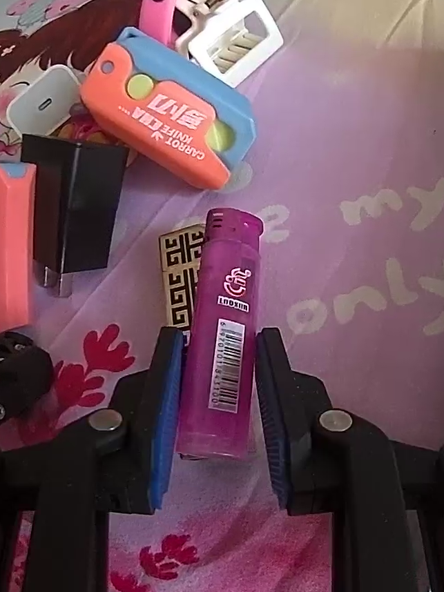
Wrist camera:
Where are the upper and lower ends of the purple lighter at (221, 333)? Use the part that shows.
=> (231, 208) and (211, 458)
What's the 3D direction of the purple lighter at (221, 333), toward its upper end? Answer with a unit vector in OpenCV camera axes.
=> [0.07, -0.88, 0.46]
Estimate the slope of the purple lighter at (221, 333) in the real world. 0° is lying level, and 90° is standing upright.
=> 6 degrees.
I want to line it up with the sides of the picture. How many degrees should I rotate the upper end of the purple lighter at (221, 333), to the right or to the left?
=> Turn it 4 degrees left.
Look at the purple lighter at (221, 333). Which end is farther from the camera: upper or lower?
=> Upper.
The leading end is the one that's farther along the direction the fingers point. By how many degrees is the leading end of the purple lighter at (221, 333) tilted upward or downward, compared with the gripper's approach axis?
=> 39 degrees up.
